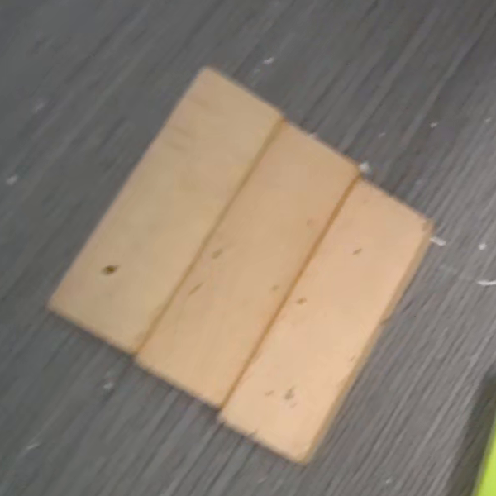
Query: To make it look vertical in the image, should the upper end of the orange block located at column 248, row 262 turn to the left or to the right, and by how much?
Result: turn it to the left by 28°
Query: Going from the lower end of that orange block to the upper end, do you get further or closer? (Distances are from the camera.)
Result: further
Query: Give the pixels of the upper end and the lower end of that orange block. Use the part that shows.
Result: column 317, row 133 and column 180, row 389
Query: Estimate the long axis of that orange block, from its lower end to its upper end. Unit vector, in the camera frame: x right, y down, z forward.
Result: (0.49, -0.84, 0.21)
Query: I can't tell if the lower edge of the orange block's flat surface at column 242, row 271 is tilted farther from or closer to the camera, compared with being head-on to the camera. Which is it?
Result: closer to the camera
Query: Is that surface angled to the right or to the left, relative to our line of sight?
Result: to the left
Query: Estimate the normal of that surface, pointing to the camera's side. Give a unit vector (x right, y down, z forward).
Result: (-0.22, -0.35, -0.91)
